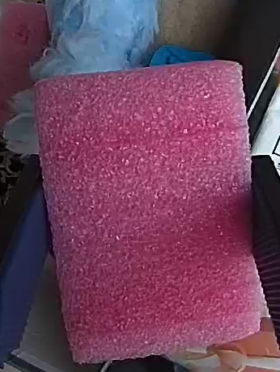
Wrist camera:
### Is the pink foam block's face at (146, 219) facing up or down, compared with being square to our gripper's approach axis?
Up.

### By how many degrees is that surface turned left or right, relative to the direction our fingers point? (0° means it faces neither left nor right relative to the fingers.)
2 degrees right.

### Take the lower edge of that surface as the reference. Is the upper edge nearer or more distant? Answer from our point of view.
Nearer.

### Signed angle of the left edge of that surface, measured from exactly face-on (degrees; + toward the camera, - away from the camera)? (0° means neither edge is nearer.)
1

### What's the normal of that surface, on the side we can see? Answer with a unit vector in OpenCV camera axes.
(0.01, 0.19, -0.98)

